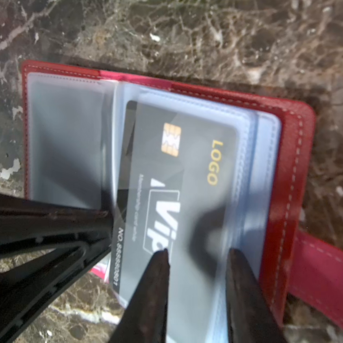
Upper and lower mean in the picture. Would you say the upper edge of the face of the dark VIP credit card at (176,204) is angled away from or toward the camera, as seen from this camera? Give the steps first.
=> Normal (right, down, forward): [-0.63, 0.21, -0.75]
Result: Toward.
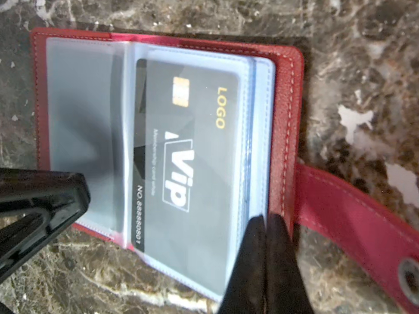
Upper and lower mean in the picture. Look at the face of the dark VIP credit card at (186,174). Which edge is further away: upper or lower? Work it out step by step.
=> Normal (right, down, forward): [-0.58, 0.31, -0.75]
Result: Lower.
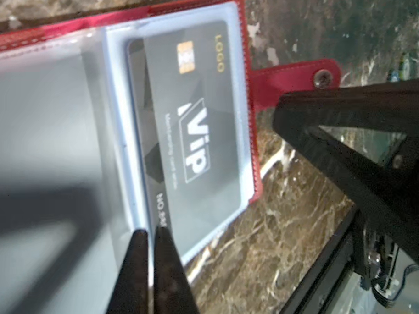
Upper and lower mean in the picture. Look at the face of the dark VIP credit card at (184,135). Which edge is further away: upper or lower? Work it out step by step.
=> Normal (right, down, forward): [0.76, 0.22, -0.61]
Result: Lower.
